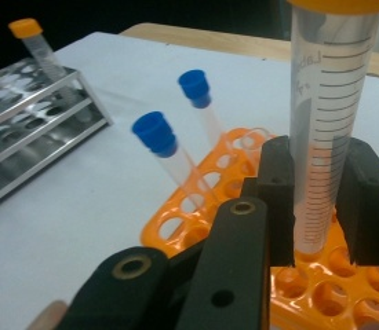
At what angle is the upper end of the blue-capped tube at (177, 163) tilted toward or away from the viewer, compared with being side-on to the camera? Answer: toward the viewer by 42 degrees
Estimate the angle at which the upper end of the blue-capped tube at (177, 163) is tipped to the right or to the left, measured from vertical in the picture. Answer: to the left by 36 degrees
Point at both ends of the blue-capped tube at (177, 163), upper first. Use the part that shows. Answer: (142, 116) and (209, 207)
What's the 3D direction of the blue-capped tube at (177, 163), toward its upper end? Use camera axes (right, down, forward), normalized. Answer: (-0.41, -0.62, -0.67)
